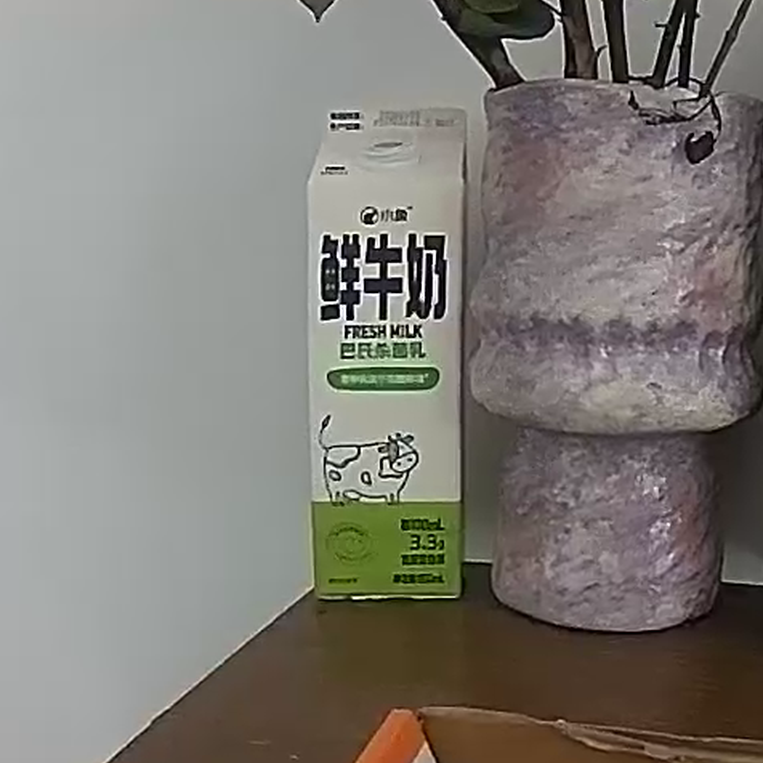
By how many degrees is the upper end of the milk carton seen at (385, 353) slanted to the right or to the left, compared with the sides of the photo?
1 deg right
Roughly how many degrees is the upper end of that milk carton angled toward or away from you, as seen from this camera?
6 deg toward
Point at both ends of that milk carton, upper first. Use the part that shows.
(391, 109) and (387, 598)
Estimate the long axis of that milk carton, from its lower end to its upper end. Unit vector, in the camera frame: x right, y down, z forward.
x=0.00, y=-0.99, z=-0.13
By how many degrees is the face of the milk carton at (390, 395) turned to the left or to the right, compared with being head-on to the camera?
6 deg left
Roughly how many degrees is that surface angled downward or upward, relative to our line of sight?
8 deg down
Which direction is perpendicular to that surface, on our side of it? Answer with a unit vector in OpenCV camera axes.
x=-0.12, y=0.13, z=-0.98
